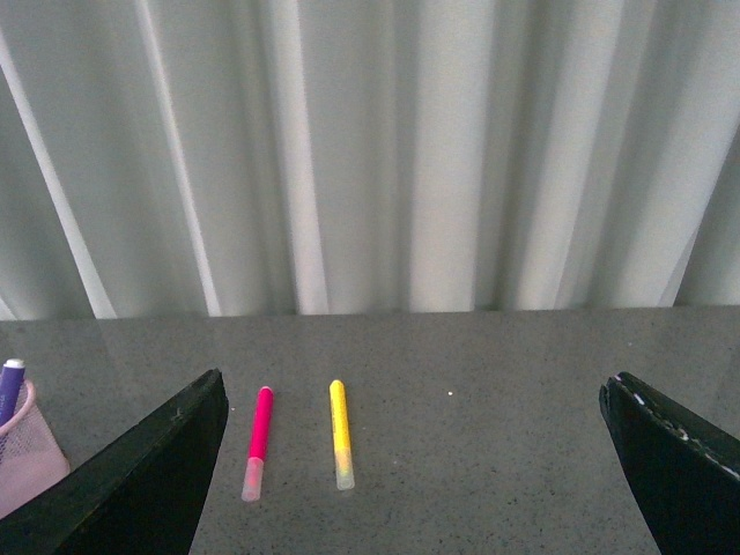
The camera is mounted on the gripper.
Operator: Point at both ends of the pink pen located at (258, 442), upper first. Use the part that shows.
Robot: (267, 386) and (249, 501)
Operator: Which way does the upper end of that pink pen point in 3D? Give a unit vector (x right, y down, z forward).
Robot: (-0.07, -0.54, 0.84)
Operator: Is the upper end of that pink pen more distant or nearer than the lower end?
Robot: More distant.
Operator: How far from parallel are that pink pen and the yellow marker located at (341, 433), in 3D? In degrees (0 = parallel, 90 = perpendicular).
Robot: 4°.
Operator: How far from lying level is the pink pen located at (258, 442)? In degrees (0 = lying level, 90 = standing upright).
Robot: 4°.
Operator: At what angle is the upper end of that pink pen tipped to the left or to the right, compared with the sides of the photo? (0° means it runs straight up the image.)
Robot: Right by 9°.
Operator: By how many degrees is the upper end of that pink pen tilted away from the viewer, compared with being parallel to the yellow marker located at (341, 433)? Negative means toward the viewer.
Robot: -2
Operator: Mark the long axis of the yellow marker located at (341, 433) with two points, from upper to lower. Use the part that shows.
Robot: (336, 380) and (346, 489)
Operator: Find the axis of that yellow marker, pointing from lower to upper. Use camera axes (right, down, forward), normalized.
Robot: (-0.13, -0.52, 0.85)
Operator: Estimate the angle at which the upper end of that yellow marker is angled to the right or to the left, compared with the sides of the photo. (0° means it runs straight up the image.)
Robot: Left by 5°.
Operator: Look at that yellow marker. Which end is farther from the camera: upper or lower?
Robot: Upper.
